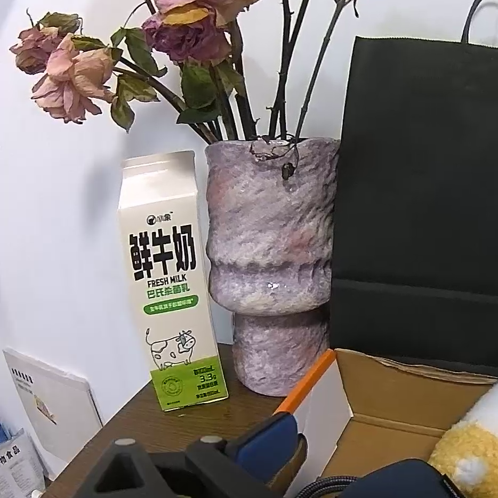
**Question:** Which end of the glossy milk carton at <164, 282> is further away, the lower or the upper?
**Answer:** the lower end

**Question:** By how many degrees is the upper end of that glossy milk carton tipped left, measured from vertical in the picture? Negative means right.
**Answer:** 9

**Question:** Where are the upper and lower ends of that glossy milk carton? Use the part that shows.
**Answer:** <153, 154> and <193, 407>

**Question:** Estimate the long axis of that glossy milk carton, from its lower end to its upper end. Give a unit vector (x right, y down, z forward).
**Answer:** x=-0.10, y=-0.98, z=-0.20

